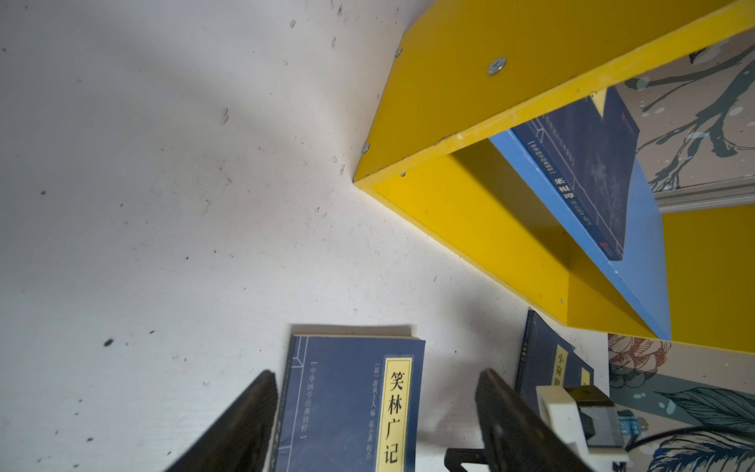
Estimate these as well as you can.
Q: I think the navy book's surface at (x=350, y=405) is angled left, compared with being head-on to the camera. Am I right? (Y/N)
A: N
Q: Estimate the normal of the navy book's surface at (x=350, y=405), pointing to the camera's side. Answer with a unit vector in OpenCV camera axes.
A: x=0.57, y=-0.10, z=-0.81
